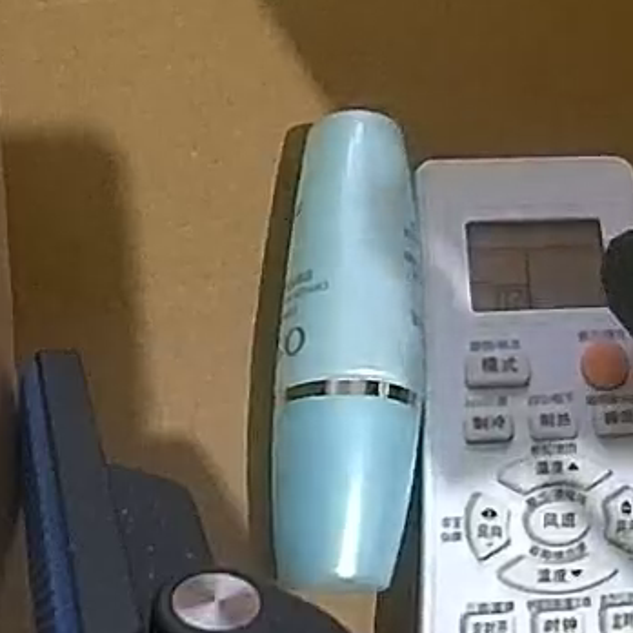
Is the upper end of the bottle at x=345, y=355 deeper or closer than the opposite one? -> deeper
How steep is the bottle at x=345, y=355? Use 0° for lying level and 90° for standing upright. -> 2°
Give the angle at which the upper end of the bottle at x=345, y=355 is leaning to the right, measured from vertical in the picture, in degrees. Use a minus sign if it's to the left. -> 1
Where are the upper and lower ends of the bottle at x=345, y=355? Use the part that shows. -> x=344, y=111 and x=332, y=598
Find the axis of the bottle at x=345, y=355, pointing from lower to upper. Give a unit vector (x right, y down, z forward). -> x=0.02, y=-0.92, z=0.38
